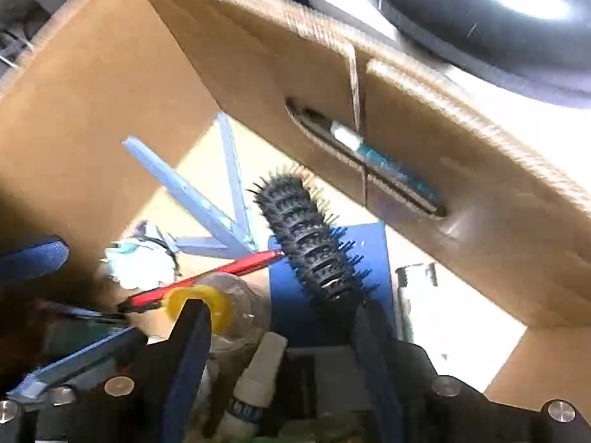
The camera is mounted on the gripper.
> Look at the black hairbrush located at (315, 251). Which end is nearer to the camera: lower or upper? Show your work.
Ends: upper (272, 175); lower (359, 326)
Axis, lower to upper (right, down, forward): x=-0.47, y=-0.81, z=0.35
Result: Lower
